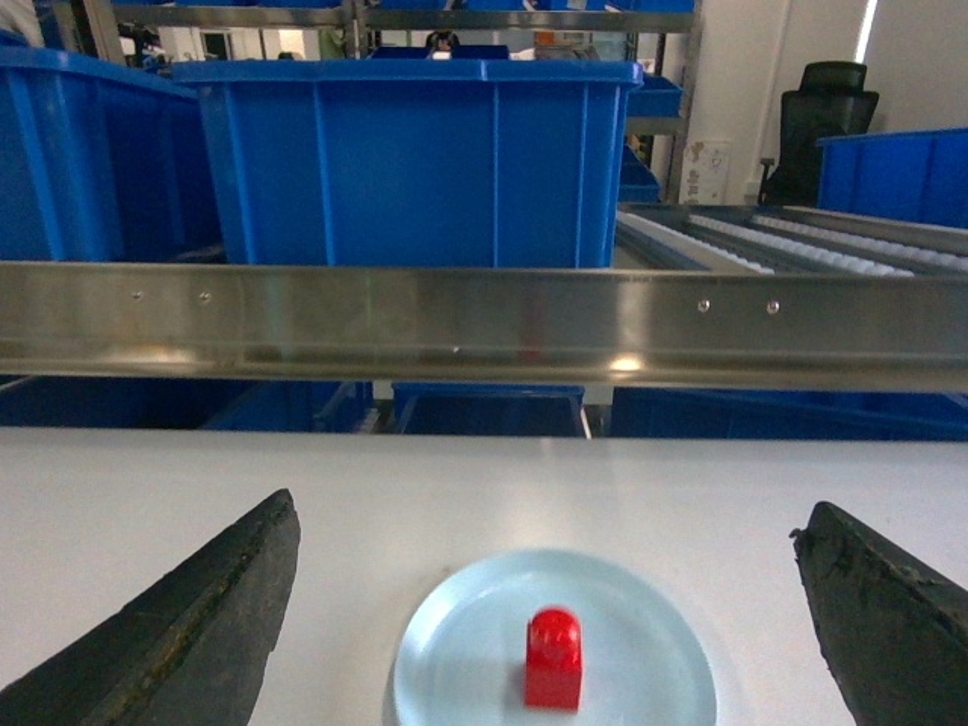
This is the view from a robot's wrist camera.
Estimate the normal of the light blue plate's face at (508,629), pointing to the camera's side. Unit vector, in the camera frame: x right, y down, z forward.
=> [-0.01, -0.88, -0.48]
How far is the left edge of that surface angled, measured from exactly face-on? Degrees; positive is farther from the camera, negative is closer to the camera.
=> -1
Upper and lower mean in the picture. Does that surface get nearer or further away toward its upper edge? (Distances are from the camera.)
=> Further away
